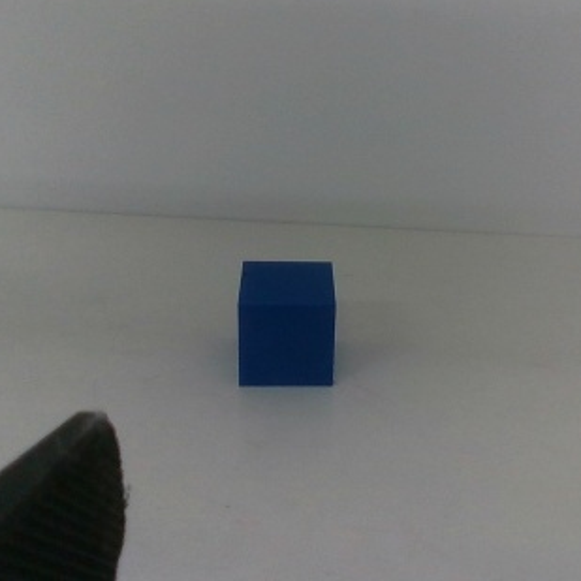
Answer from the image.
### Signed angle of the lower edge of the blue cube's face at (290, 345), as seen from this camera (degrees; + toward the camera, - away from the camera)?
-36

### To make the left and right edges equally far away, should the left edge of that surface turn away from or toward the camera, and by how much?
Turn it 1° away from the camera

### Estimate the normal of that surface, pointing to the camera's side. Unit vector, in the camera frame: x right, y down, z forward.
[0.01, 0.53, -0.85]

